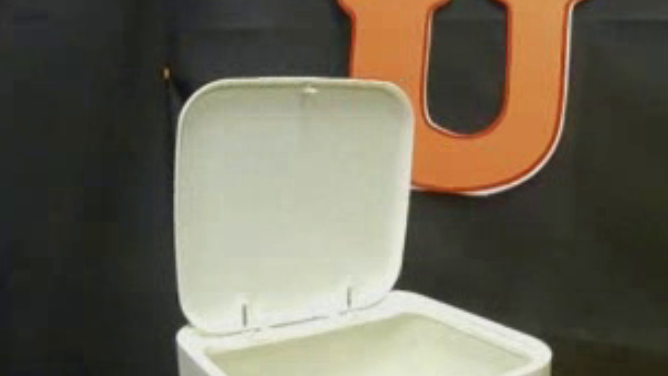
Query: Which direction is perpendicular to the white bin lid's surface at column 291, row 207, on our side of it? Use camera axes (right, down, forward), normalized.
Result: (0.54, 0.15, -0.83)
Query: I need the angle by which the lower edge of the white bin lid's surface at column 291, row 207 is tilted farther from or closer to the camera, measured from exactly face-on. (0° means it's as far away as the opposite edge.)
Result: farther from the camera by 12°
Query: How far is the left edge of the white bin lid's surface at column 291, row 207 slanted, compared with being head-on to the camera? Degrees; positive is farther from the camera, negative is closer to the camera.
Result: -30
